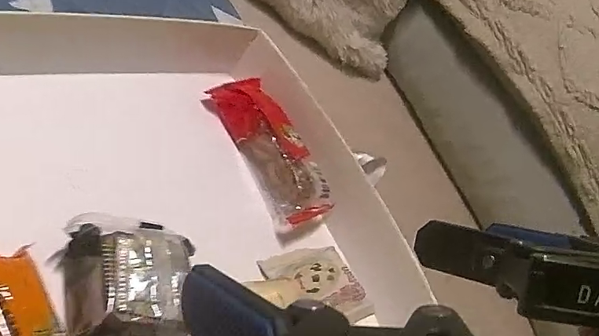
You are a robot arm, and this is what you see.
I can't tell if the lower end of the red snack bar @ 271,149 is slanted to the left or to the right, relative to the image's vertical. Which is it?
To the right

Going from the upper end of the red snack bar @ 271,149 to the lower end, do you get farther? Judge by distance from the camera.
No

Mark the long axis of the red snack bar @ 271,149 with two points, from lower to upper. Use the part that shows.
313,222 and 226,77

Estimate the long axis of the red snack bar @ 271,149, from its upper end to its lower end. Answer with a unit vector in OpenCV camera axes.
(0.50, 0.80, -0.33)

